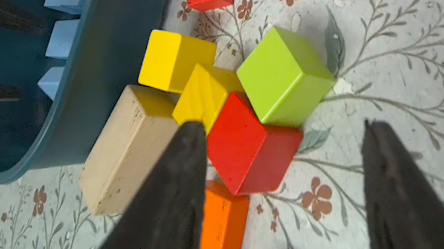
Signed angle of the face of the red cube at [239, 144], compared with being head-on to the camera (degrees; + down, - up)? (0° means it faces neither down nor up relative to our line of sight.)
-2
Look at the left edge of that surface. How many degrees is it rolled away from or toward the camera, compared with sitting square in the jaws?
35 degrees away from the camera
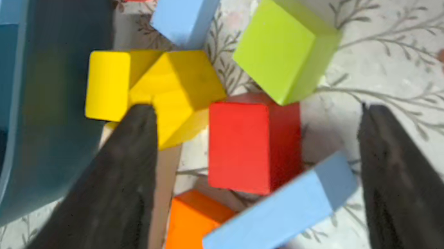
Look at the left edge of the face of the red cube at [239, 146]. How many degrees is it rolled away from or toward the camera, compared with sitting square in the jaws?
28 degrees away from the camera
